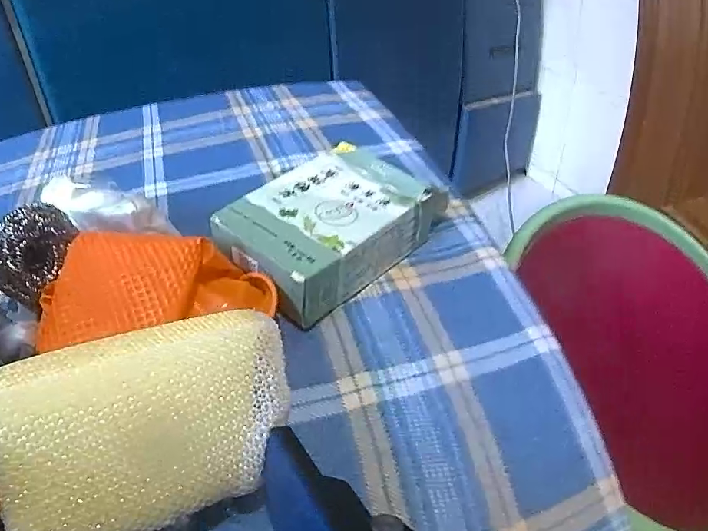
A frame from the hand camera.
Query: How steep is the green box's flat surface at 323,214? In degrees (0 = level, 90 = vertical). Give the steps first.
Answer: Normal (right, down, forward): (0.10, -0.75, -0.65)
Up: (0.07, -0.75, -0.66)
Result: 2°.
